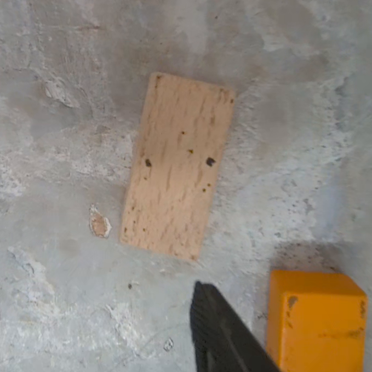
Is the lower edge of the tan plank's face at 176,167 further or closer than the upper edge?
Further
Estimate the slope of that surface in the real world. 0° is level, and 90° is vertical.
1 degree
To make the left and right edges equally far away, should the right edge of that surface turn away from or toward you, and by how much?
Turn it toward me by 7 degrees
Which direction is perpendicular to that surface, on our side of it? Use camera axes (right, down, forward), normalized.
[0.13, 0.30, -0.95]
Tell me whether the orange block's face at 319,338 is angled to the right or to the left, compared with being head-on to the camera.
Right
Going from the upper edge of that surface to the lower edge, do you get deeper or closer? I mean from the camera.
Deeper
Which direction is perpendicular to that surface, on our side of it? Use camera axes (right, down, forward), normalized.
[0.14, 0.30, -0.94]
